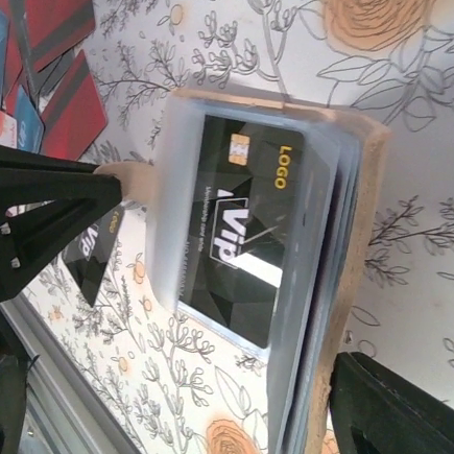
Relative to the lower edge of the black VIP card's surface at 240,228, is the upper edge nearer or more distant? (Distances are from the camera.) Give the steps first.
Normal (right, down, forward): x=-0.66, y=0.18, z=-0.73
Result: nearer
